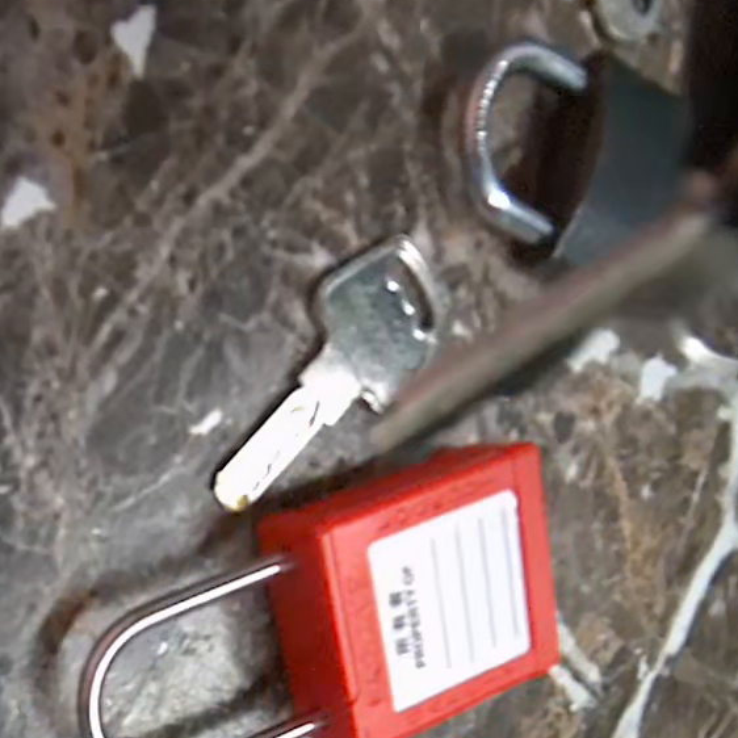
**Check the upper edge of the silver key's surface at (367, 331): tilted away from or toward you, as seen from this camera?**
away

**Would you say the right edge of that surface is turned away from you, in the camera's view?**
yes

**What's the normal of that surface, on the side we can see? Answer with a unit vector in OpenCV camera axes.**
(0.61, -0.09, -0.79)

